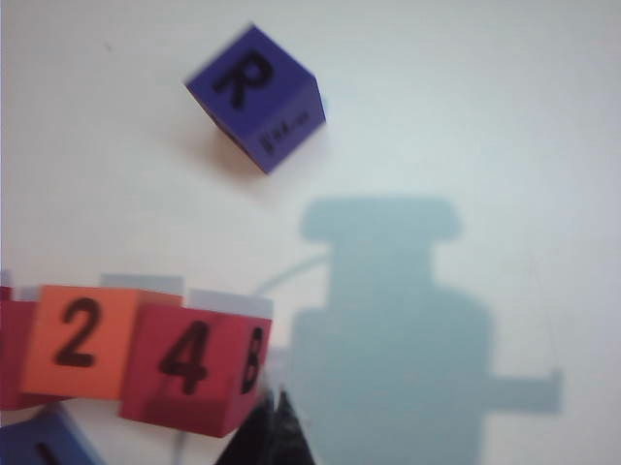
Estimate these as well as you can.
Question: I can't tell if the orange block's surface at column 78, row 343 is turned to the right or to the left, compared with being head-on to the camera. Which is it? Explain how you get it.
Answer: Normal (right, down, forward): [-0.14, -0.25, -0.96]
Result: To the left

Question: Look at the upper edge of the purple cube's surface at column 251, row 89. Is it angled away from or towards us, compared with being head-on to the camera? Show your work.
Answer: Normal (right, down, forward): [-0.15, -0.25, -0.96]
Result: Away from us

